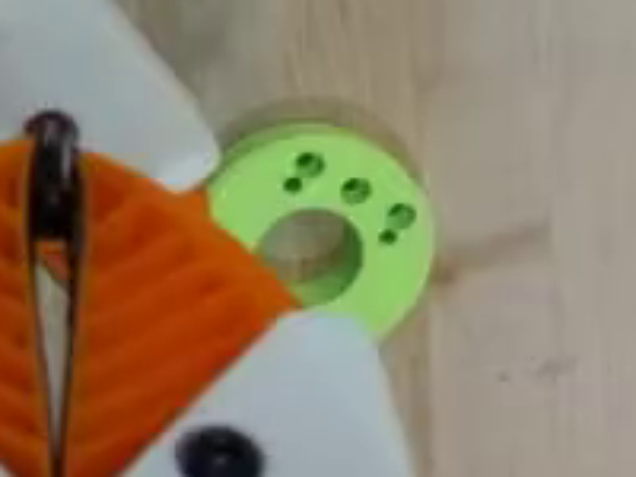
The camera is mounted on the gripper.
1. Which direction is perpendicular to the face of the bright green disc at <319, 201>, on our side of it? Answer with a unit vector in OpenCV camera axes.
[0.28, 0.42, -0.86]
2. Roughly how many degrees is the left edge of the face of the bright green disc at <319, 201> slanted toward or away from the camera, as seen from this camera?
18 degrees toward
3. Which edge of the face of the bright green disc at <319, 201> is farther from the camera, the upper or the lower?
lower
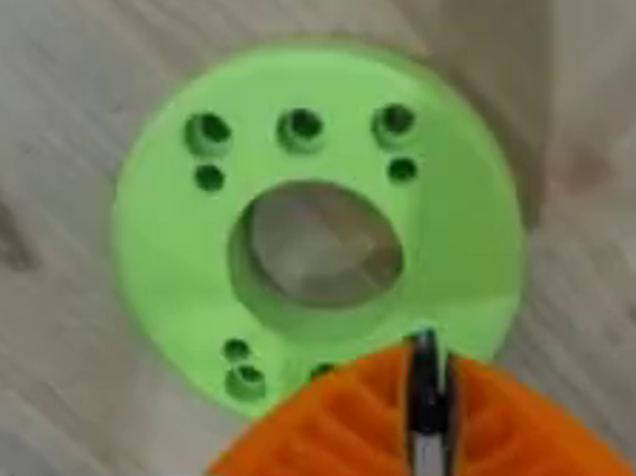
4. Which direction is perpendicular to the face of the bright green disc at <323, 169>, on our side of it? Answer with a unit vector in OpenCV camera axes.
[-0.09, 0.41, -0.91]
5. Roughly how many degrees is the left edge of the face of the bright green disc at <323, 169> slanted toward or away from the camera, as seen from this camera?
5 degrees away
